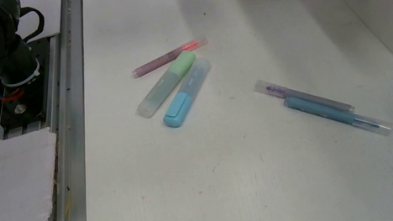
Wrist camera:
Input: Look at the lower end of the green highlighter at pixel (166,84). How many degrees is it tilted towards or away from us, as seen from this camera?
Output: towards by 29°
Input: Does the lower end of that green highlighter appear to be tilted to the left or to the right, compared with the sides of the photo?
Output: left
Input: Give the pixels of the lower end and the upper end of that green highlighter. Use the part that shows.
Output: (141,116) and (191,51)
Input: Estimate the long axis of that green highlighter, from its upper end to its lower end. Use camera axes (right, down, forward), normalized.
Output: x=-0.52, y=0.70, z=-0.48
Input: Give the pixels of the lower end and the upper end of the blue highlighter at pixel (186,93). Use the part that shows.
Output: (168,126) and (205,58)
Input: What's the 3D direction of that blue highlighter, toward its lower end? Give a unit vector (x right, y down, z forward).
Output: x=-0.33, y=0.65, z=-0.69
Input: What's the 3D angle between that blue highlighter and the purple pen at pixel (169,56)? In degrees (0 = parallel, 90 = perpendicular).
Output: 42°
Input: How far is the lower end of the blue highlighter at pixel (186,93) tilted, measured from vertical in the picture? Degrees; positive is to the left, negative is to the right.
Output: 28
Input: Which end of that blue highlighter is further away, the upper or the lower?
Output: upper
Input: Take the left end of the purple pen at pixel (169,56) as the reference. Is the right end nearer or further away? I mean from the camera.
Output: further away
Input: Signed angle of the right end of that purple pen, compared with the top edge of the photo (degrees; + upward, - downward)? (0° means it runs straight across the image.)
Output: 27
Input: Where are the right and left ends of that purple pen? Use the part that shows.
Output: (206,37) and (133,75)
